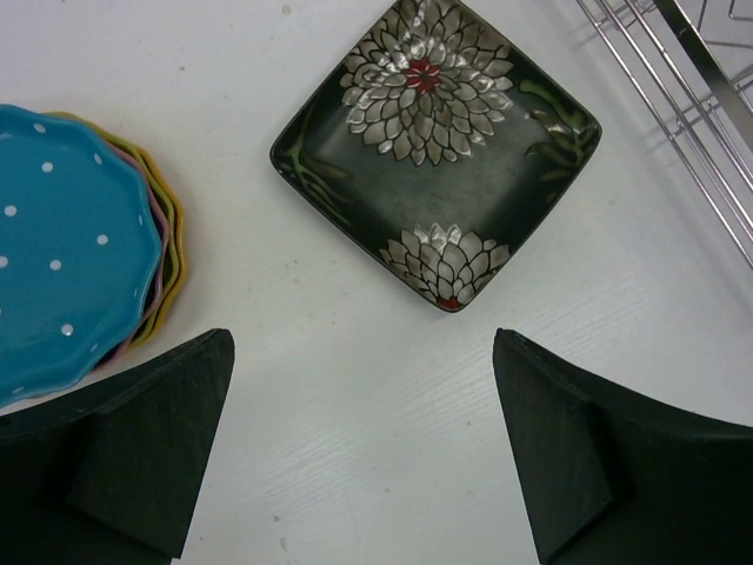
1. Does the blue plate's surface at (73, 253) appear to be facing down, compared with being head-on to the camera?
no
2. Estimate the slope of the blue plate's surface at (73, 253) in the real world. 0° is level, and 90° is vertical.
10 degrees
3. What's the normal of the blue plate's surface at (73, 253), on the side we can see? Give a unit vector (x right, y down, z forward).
[0.15, -0.16, -0.97]
